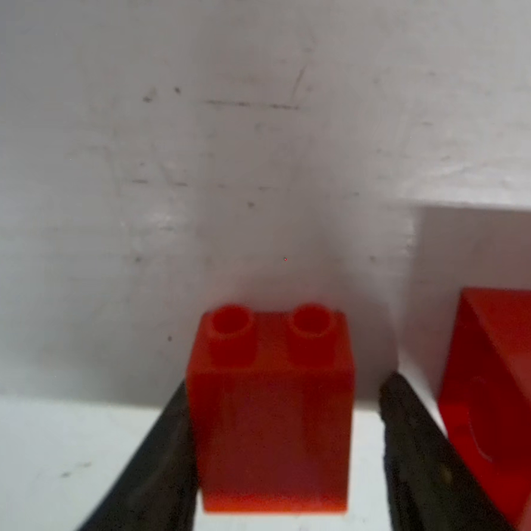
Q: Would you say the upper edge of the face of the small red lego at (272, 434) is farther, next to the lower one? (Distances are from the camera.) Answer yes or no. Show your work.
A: Normal (right, down, forward): (-0.06, 0.52, -0.85)
Result: no
